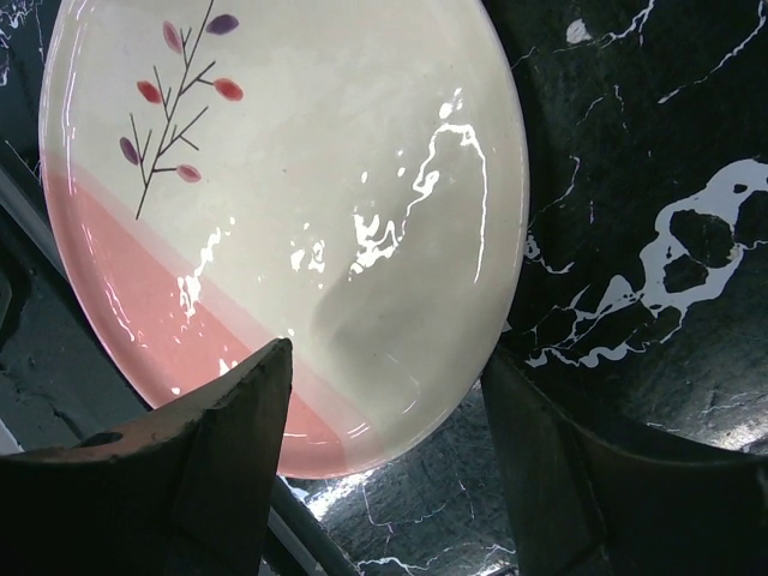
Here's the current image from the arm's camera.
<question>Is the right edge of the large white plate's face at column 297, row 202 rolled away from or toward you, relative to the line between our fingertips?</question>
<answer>toward</answer>
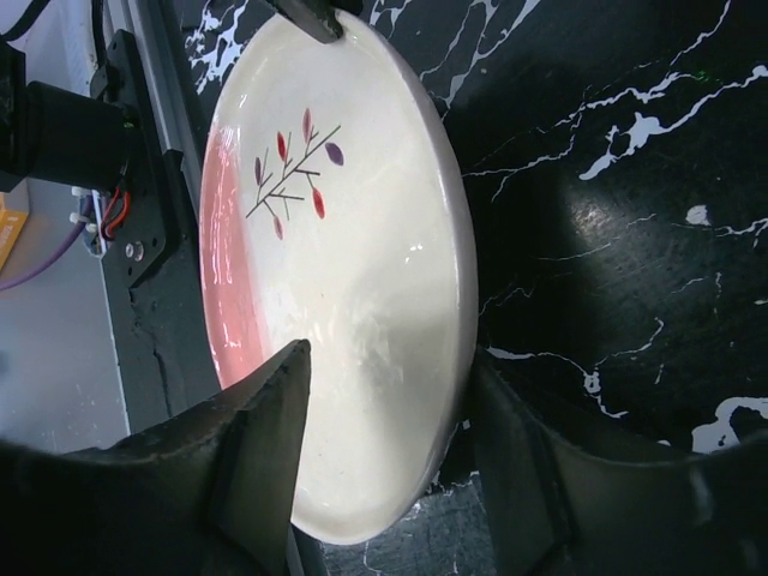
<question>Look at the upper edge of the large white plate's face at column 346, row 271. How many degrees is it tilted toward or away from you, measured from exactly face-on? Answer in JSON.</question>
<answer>{"direction": "toward", "degrees": 3}</answer>
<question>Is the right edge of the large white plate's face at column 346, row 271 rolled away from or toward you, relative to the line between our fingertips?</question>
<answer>toward</answer>
